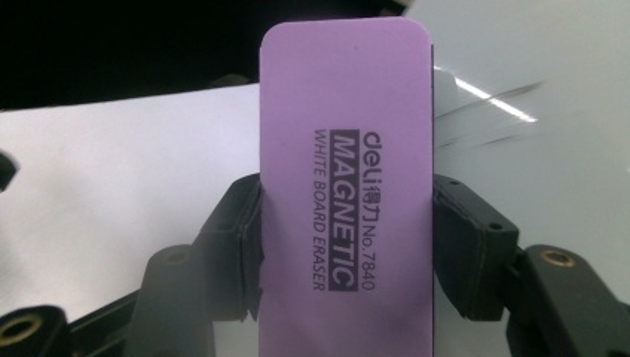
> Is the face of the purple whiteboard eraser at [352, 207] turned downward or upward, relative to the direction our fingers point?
up
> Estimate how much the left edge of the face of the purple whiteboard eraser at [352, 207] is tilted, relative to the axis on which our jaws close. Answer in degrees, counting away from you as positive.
6
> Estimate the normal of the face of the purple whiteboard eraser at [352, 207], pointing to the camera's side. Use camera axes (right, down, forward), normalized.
(-0.09, -0.01, -1.00)
